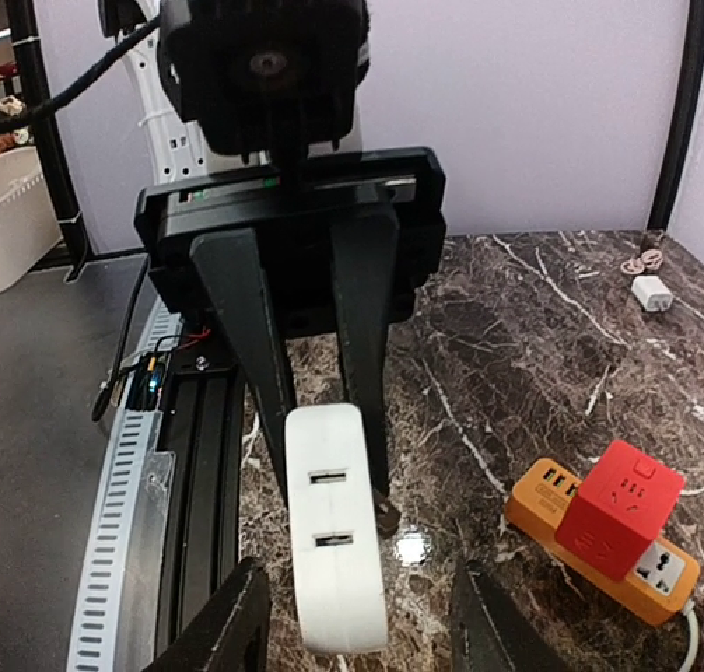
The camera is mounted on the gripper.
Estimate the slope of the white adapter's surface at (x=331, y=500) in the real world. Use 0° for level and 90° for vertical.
15 deg
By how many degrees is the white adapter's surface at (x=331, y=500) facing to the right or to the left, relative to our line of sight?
3 deg to the left
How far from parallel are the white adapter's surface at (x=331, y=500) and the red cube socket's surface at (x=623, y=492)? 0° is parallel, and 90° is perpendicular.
14 deg
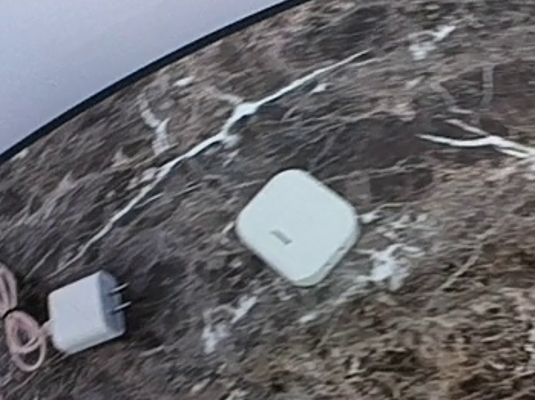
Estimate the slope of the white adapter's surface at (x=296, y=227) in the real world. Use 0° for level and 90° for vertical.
2 deg
